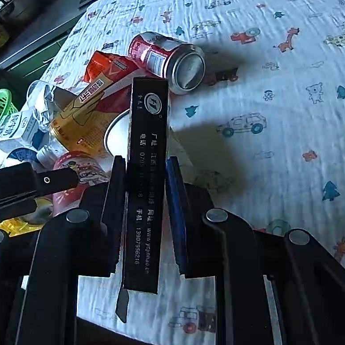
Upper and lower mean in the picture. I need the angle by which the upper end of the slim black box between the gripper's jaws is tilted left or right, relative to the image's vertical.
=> 3° right
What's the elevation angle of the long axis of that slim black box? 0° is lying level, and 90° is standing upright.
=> 30°
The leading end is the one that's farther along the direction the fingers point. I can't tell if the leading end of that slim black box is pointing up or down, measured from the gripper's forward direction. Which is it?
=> up
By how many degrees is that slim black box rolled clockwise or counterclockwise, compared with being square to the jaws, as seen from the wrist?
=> 3° clockwise
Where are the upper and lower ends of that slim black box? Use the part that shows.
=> 151,77 and 140,292
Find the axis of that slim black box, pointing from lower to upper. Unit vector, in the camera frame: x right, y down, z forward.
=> x=0.04, y=-1.00, z=-0.06
